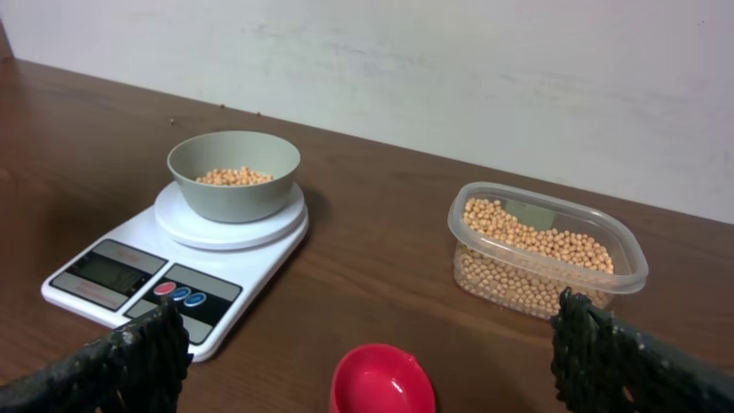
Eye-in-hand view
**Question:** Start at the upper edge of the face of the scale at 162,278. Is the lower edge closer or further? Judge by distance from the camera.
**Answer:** Closer.

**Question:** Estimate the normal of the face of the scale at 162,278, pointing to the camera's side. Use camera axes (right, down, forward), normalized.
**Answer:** x=0.07, y=-0.79, z=-0.61

